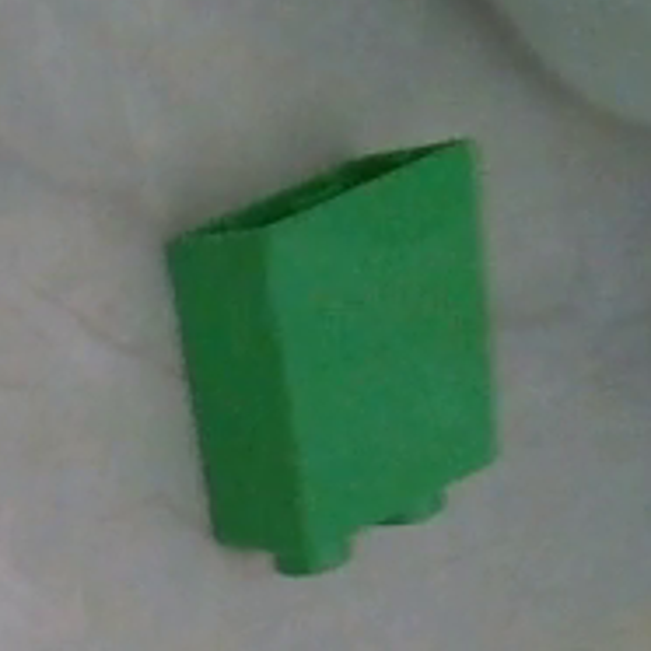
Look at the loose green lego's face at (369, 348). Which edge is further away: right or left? Right
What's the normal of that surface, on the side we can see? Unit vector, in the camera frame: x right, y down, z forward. x=0.72, y=0.02, z=-0.69
